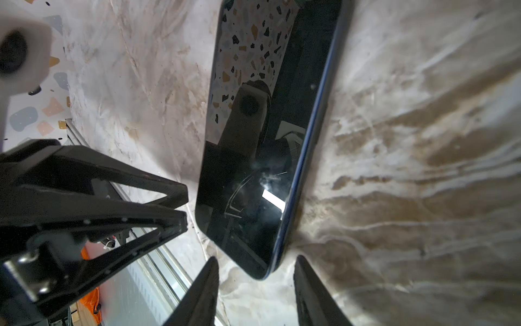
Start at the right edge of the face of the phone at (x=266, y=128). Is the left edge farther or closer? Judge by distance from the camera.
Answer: Farther
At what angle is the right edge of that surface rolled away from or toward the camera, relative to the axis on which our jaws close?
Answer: 36° toward
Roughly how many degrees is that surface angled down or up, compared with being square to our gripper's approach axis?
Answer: 20° up
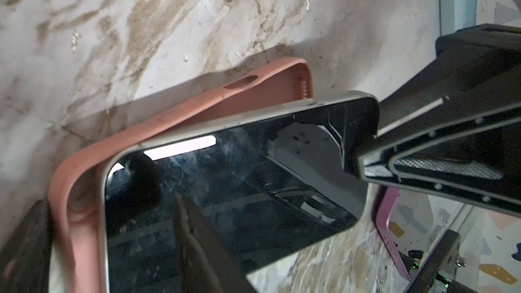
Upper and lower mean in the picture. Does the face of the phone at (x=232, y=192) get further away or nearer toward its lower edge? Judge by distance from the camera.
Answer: Further away
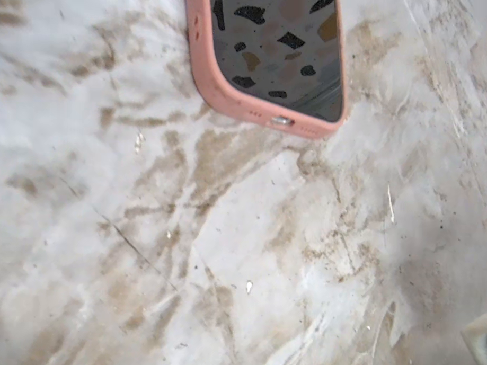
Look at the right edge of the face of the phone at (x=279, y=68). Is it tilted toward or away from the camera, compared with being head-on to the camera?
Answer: Away
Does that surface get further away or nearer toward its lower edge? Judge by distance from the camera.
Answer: Nearer
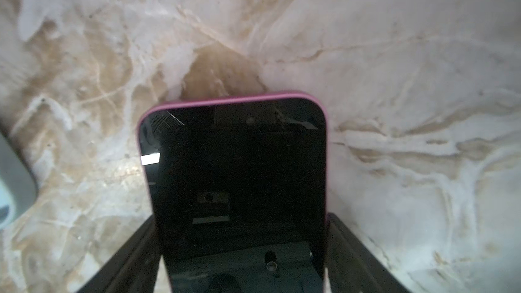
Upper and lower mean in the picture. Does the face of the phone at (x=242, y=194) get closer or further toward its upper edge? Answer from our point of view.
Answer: Closer
